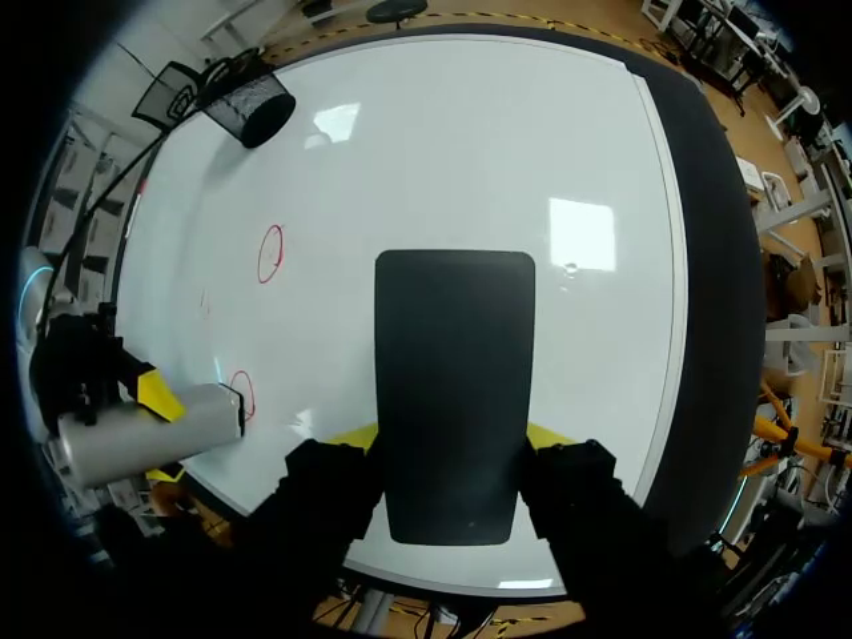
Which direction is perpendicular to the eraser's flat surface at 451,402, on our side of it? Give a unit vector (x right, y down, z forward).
[-0.09, 0.05, -0.99]
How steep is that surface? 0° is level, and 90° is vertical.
8 deg
